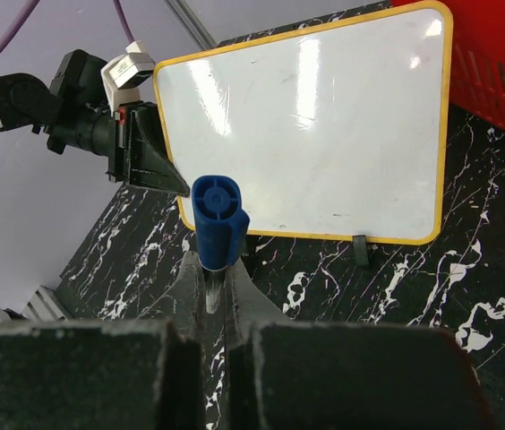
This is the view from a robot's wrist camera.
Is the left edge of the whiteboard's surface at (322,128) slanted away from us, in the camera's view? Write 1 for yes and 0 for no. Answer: 1
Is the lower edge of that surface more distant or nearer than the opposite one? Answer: More distant.
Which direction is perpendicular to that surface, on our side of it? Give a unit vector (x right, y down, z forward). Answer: (-0.40, 0.37, -0.84)
